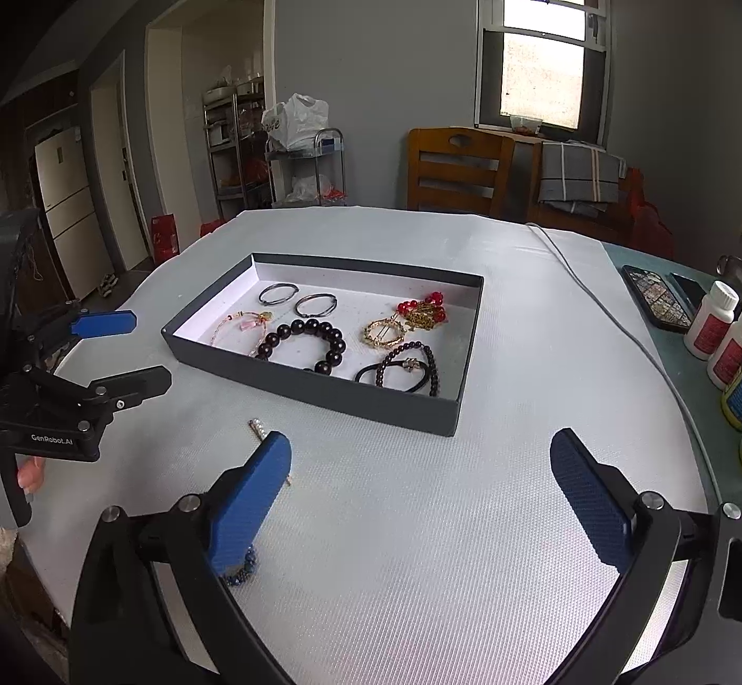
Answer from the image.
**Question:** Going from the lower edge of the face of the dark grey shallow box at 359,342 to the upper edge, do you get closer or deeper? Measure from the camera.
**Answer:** deeper

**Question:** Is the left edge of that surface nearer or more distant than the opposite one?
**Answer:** more distant

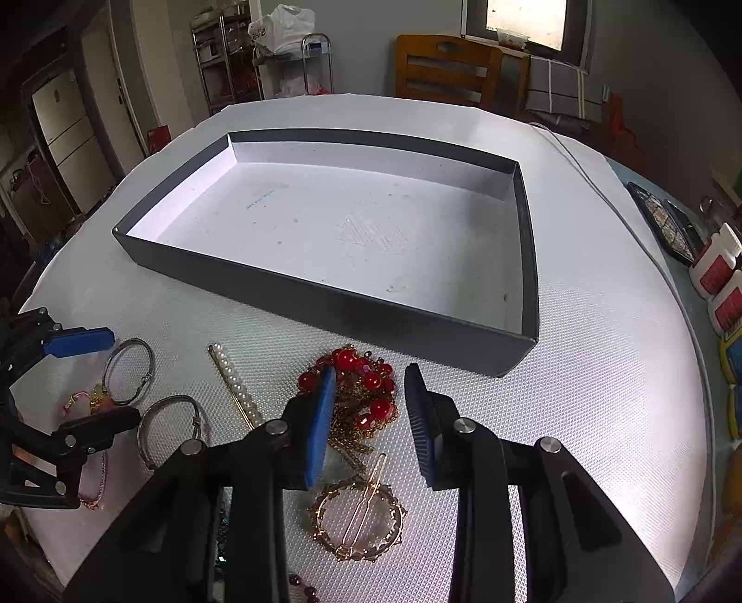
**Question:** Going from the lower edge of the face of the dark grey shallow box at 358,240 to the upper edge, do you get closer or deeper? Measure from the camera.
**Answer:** deeper

